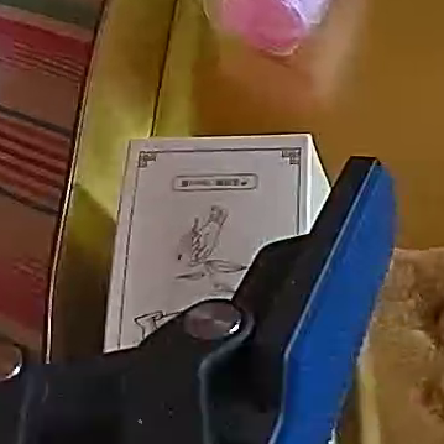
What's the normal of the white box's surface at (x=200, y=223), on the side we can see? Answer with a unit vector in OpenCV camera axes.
x=-0.29, y=-0.41, z=-0.87
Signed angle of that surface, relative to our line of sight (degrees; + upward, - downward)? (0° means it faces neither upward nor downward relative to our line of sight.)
25
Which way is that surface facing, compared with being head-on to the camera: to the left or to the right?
to the left
